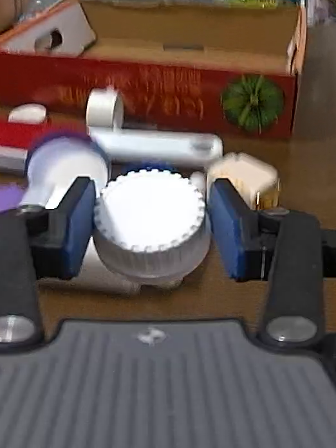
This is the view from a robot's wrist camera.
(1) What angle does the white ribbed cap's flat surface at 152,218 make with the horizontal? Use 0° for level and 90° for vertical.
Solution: 11 degrees.
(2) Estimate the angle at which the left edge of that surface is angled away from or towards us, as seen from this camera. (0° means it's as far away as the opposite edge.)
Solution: 2 degrees away.
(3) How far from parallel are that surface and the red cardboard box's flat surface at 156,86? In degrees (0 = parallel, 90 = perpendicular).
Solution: 82 degrees.
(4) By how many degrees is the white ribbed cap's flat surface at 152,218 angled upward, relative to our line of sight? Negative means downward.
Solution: 39
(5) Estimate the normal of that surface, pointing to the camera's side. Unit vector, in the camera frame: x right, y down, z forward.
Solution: x=-0.01, y=-0.62, z=-0.79
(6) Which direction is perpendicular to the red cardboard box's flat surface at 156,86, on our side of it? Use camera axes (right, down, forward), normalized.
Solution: x=-0.28, y=0.66, z=-0.70
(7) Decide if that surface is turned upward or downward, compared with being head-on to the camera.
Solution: Down.
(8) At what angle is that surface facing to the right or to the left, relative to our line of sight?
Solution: 20 degrees left.
